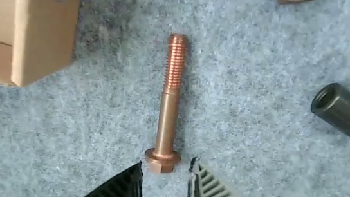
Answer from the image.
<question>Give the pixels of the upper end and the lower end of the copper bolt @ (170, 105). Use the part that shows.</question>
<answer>(179, 34) and (161, 173)</answer>
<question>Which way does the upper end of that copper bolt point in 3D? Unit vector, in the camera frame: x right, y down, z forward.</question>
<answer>[0.13, -0.96, -0.24]</answer>
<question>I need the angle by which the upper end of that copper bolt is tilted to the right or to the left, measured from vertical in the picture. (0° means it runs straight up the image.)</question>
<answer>Right by 8°</answer>
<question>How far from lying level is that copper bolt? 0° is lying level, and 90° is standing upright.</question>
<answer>3°</answer>
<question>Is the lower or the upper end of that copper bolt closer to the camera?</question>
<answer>Upper</answer>
